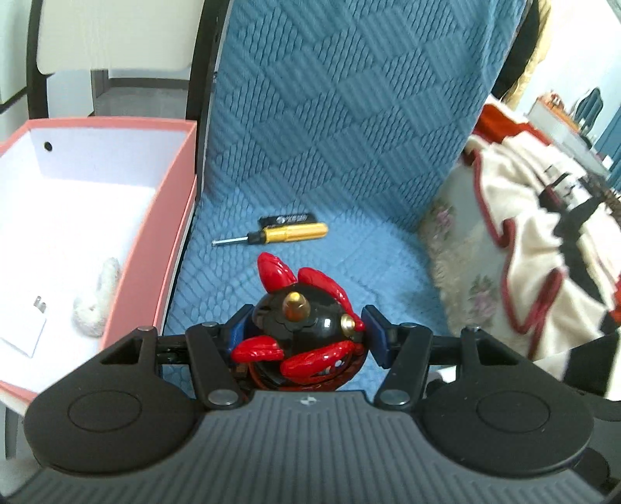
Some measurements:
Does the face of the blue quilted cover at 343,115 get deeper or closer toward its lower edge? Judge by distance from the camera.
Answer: Deeper.
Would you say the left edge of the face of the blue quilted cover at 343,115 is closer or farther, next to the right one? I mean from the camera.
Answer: Closer.
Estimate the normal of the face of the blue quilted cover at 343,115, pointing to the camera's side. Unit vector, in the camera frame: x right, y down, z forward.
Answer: [0.10, 0.70, -0.70]
